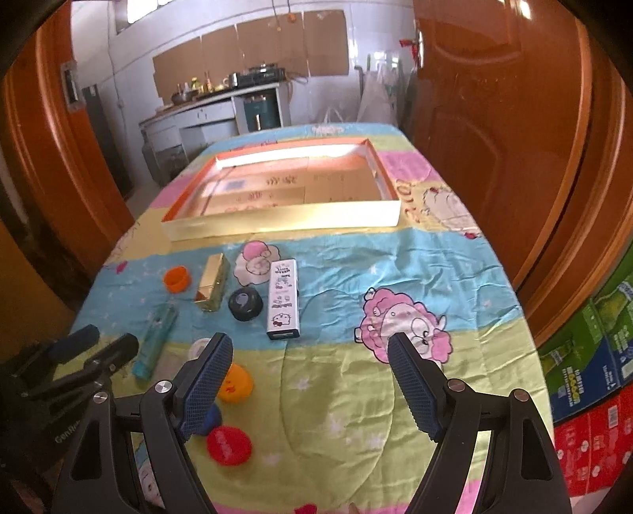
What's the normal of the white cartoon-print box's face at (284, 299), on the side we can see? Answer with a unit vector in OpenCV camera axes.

[-0.09, -0.71, -0.69]

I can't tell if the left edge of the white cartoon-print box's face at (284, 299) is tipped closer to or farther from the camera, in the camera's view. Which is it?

Farther

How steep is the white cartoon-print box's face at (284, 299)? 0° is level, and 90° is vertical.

1°

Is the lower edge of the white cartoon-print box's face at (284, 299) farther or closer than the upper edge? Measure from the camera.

Closer

